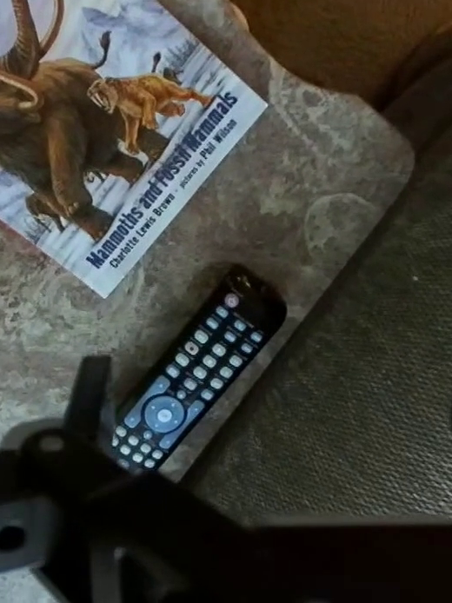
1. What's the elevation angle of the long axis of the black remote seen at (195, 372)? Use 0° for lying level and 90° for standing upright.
0°
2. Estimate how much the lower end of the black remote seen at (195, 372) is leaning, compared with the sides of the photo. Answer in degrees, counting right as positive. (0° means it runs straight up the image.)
-38
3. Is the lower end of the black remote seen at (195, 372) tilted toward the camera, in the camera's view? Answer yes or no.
no
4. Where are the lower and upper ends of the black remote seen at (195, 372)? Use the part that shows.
(122, 465) and (266, 282)
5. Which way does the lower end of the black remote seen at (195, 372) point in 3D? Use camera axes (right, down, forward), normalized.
[-0.60, 0.78, 0.17]
